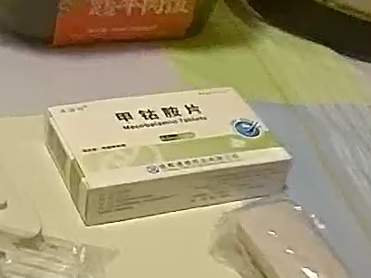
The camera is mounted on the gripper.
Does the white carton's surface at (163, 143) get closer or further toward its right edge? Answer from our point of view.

Further

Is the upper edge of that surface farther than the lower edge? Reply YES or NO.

YES

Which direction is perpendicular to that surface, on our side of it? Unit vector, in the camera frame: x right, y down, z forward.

x=0.19, y=-0.78, z=-0.59

